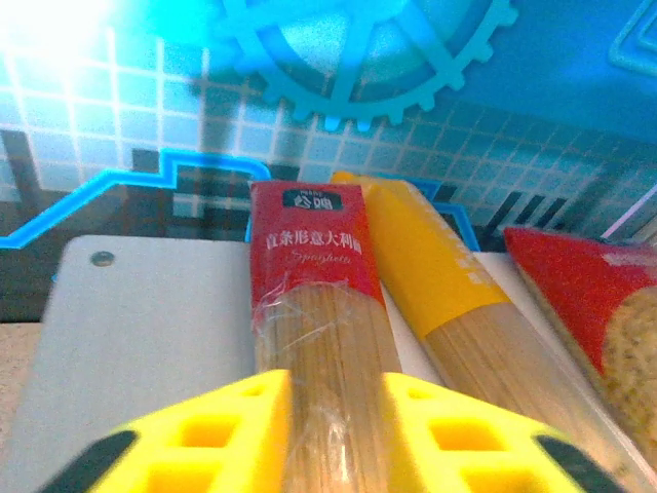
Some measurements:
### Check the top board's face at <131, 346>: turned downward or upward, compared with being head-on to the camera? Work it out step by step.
Normal (right, down, forward): x=0.28, y=-0.69, z=-0.66
Result: Up.

